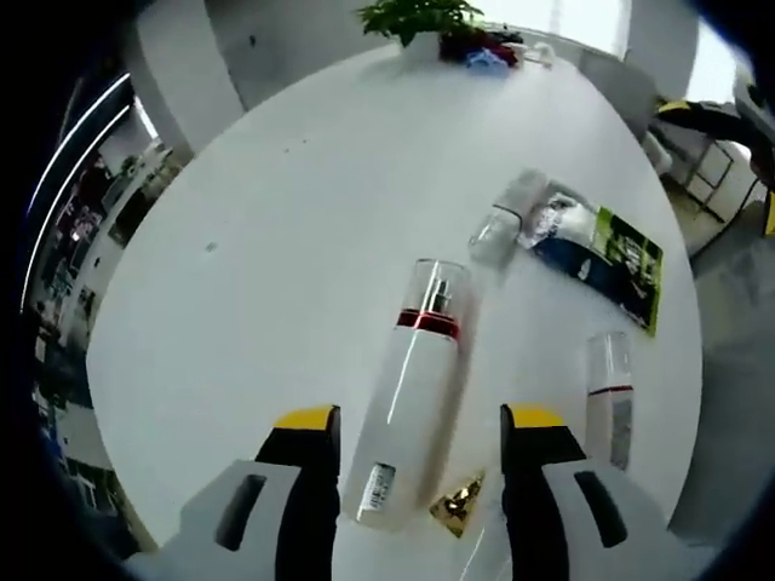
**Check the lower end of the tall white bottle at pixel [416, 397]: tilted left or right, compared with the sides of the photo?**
left

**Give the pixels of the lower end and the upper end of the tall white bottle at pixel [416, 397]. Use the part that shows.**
[378, 529] and [449, 261]

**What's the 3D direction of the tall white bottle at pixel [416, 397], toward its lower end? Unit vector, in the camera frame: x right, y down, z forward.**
(-0.29, 0.87, -0.40)

